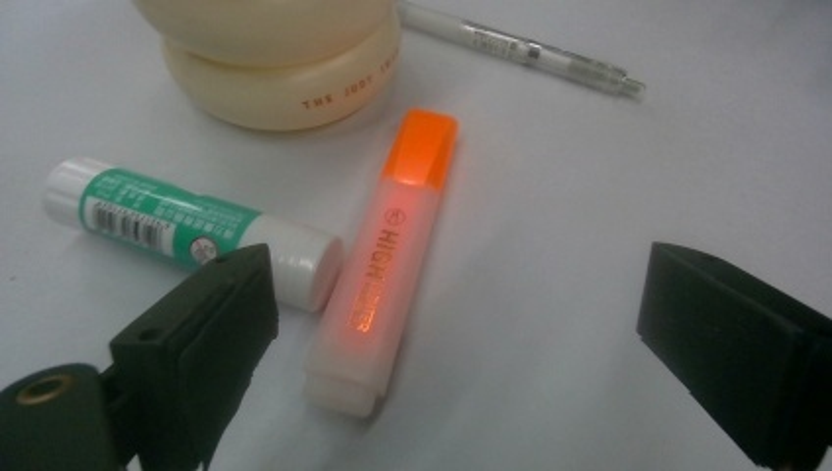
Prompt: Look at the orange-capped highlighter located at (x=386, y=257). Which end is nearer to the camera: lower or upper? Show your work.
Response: Ends: lower (x=334, y=409); upper (x=435, y=112)
Axis, upper to lower (right, down, forward): x=-0.26, y=0.83, z=-0.50
Result: lower

